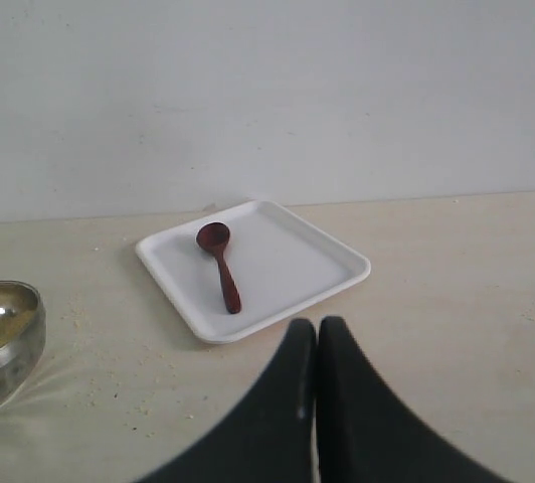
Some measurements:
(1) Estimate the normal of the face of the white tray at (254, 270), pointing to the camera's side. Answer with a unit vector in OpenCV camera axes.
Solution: (-0.12, -0.87, -0.47)
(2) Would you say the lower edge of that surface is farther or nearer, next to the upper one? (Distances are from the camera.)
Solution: nearer
